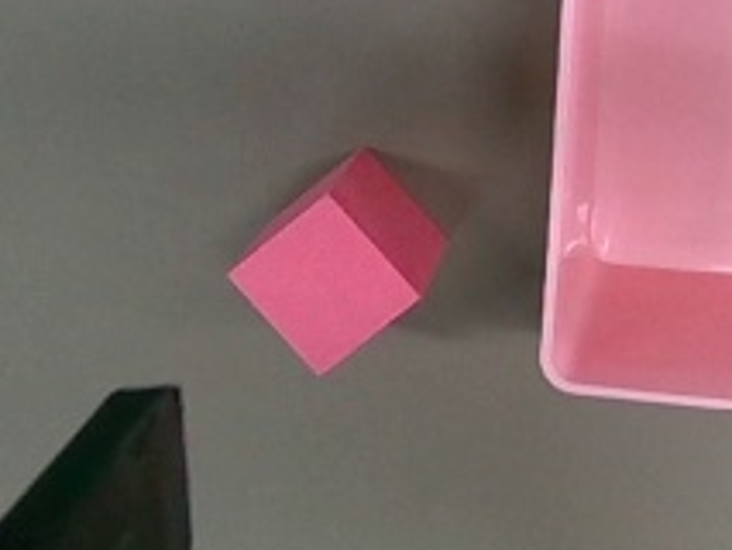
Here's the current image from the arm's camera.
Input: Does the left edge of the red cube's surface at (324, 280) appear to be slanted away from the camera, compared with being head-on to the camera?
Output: yes
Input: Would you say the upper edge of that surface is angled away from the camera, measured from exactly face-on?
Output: no
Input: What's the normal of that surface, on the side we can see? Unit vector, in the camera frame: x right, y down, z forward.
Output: (-0.24, 0.41, -0.88)
